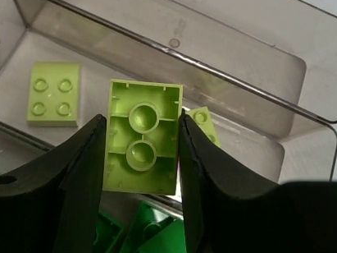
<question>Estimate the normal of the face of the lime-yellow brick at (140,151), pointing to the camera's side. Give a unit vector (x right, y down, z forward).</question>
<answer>(0.06, -0.06, -1.00)</answer>
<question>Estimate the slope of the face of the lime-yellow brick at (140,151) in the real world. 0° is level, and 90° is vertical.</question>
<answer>11°</answer>
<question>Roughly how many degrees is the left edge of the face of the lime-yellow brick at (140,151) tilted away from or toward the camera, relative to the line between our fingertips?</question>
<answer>toward the camera by 1°</answer>
